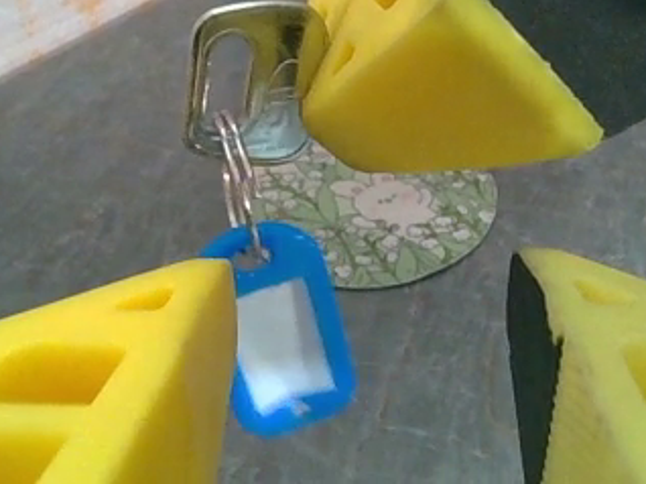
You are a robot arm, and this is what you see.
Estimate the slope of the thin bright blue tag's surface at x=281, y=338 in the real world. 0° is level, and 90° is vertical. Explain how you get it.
Normal (right, down, forward): [-0.05, 0.27, -0.96]
Up: [-0.06, -0.74, -0.67]
Result: 63 degrees.

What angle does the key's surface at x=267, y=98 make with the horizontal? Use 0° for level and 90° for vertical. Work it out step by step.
Normal (right, down, forward): [0.35, 0.48, -0.81]
Up: [-0.06, -0.74, -0.67]
Result: 80 degrees.

